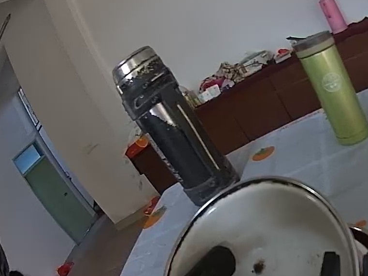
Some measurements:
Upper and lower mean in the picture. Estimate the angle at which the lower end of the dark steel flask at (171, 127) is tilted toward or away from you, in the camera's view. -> 4° away.
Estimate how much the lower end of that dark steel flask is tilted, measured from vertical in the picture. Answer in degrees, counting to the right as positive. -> 32
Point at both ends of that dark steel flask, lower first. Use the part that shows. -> (218, 196) and (129, 55)
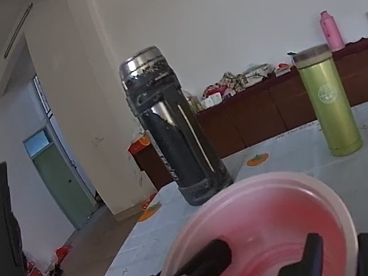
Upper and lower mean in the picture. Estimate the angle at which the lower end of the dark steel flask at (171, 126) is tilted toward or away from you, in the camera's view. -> 3° away.
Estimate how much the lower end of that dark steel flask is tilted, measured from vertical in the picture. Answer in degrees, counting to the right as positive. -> 27
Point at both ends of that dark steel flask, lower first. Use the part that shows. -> (211, 197) and (138, 52)
